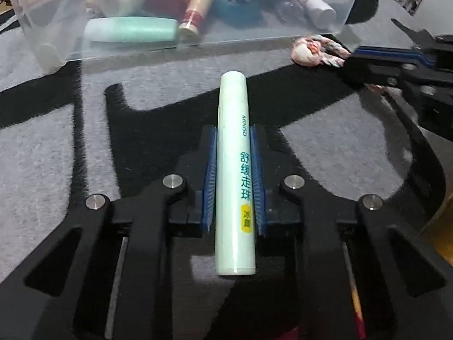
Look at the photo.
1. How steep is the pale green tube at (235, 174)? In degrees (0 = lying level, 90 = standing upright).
5 degrees
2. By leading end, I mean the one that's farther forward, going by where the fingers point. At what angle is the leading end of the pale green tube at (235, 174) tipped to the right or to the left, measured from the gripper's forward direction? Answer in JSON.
{"direction": "left", "degrees": 1}
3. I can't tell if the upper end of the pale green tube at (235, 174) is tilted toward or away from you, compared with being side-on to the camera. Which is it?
away
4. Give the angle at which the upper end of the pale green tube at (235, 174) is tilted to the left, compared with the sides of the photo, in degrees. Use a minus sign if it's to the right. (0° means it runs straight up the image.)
1
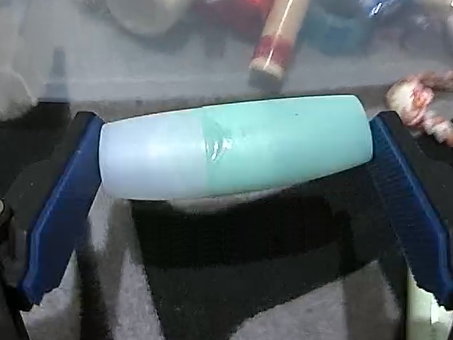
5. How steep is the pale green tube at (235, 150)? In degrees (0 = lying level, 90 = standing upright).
3 degrees
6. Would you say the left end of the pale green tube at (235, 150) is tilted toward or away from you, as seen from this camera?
toward
